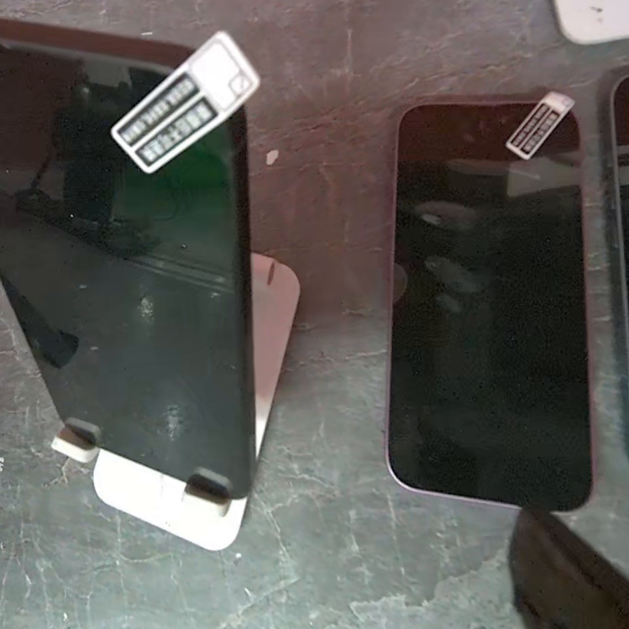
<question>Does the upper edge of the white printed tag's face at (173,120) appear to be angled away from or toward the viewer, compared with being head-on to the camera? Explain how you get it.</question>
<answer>Normal (right, down, forward): x=-0.30, y=0.72, z=-0.62
Result: toward</answer>
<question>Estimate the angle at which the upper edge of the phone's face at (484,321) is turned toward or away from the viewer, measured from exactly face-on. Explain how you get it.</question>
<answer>Normal (right, down, forward): x=-0.09, y=-0.12, z=-0.99
Result: away by 7°</answer>
